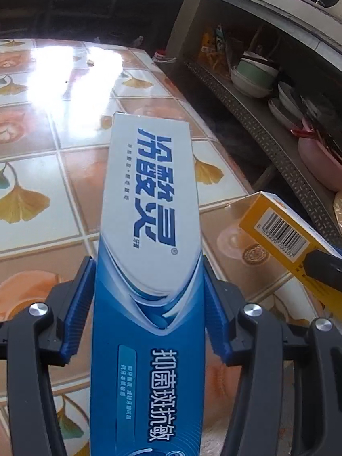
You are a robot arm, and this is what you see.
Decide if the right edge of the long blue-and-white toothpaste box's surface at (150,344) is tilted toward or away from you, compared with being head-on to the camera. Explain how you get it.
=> Normal (right, down, forward): x=0.25, y=-0.49, z=-0.84
Result: Away.
